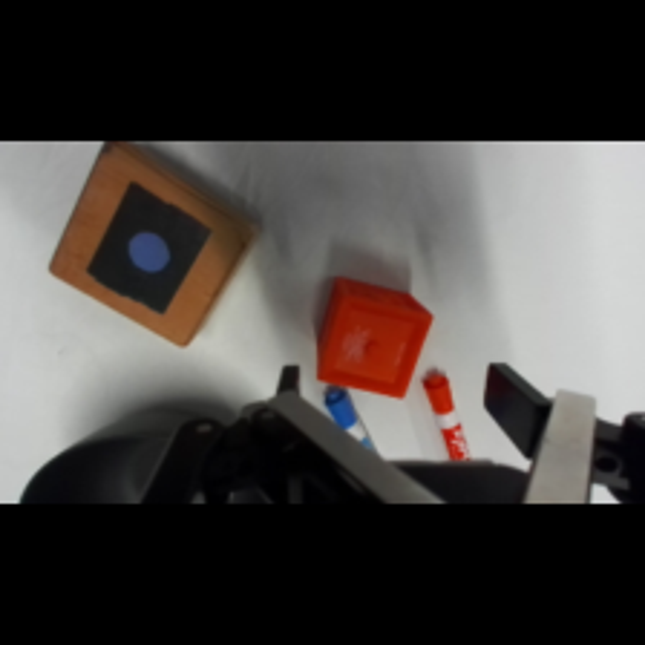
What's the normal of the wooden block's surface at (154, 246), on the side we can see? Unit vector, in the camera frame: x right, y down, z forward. x=0.00, y=0.27, z=-0.96
